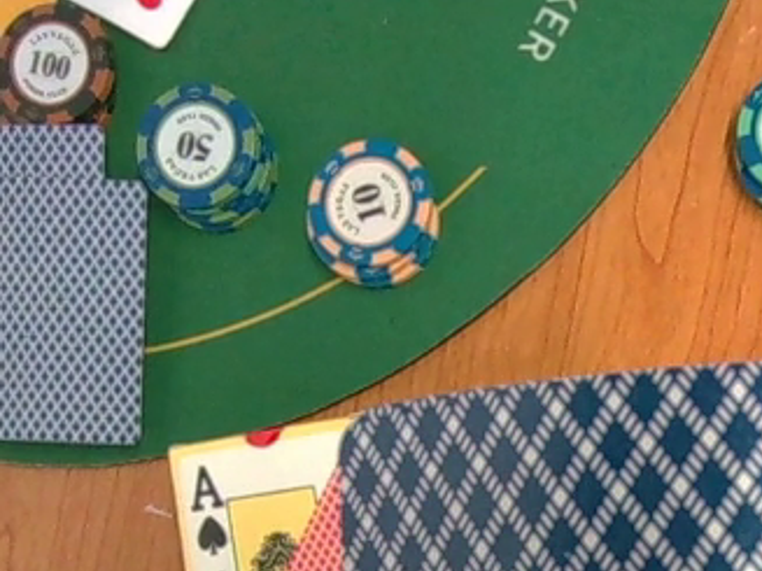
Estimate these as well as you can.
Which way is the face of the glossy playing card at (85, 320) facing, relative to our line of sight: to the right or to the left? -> left
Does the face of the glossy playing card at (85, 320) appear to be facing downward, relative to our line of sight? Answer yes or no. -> no
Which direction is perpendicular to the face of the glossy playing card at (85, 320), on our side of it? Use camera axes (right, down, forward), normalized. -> [-0.38, -0.25, -0.89]
